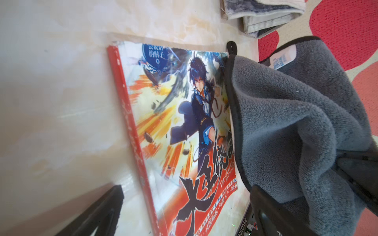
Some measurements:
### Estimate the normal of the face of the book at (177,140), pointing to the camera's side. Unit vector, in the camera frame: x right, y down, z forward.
x=0.72, y=0.01, z=-0.70

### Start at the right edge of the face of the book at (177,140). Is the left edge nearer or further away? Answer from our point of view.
Nearer

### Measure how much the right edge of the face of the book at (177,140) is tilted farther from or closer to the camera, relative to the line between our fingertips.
Farther from the camera by 45°

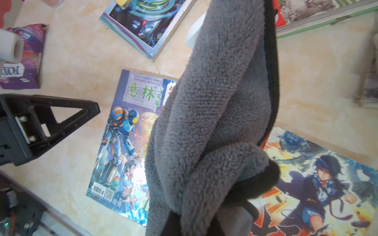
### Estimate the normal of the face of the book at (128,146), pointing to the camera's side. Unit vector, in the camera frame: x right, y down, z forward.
x=-0.20, y=-0.11, z=-0.97

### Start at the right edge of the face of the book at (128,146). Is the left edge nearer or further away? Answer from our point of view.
Further away

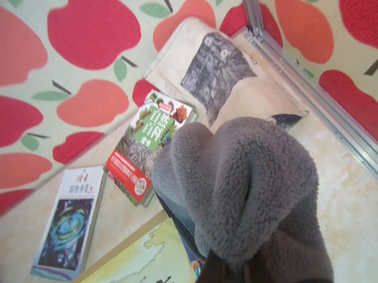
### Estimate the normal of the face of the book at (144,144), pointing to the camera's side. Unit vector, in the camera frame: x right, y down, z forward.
x=-0.53, y=-0.31, z=-0.79

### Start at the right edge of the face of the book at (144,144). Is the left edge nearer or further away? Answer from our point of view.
Further away

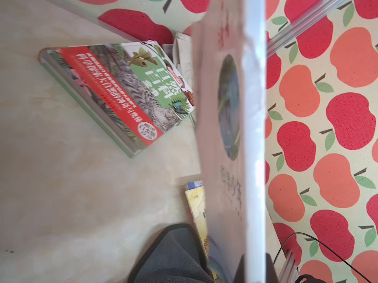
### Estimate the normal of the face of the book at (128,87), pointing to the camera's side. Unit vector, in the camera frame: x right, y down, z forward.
x=0.62, y=-0.43, z=-0.65

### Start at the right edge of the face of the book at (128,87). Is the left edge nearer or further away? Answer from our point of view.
Nearer

